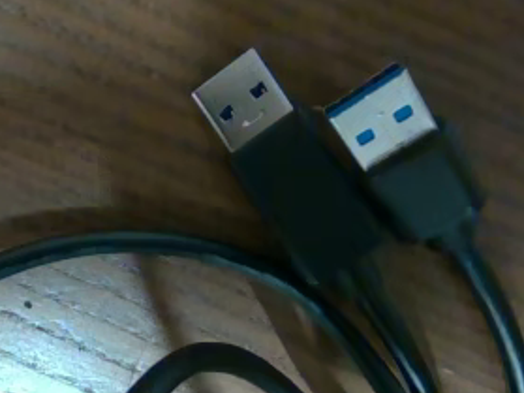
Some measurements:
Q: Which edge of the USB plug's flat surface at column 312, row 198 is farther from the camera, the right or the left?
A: right
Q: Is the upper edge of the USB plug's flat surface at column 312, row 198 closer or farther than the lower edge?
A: closer
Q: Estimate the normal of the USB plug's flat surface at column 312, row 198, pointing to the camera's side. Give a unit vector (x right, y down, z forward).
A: x=0.21, y=0.15, z=-0.97
